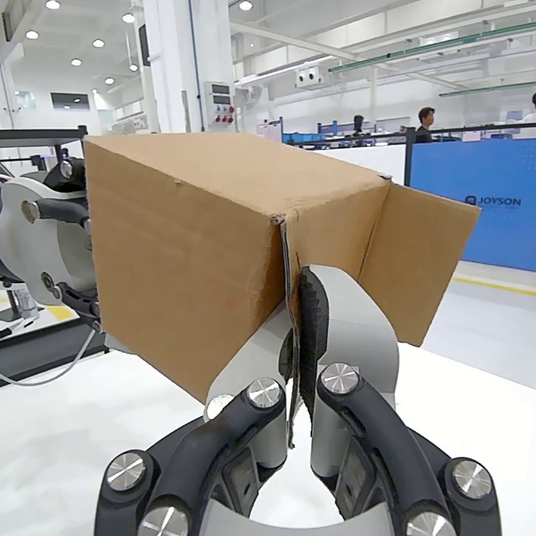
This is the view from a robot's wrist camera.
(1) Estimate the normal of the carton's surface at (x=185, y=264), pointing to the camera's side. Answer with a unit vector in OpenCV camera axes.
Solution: x=-0.52, y=0.29, z=-0.80
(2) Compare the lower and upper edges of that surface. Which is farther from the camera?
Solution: the lower edge
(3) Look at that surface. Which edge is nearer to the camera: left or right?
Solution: the right edge
